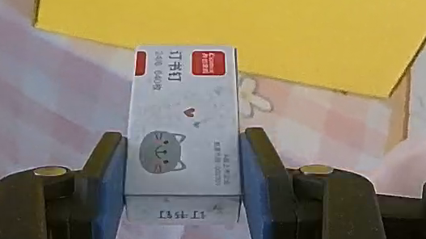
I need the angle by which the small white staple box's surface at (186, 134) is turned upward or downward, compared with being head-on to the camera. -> 42 degrees upward
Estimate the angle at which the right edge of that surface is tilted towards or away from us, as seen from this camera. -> 2 degrees towards us
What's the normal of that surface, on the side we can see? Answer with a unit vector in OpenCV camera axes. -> [0.00, -0.69, -0.73]
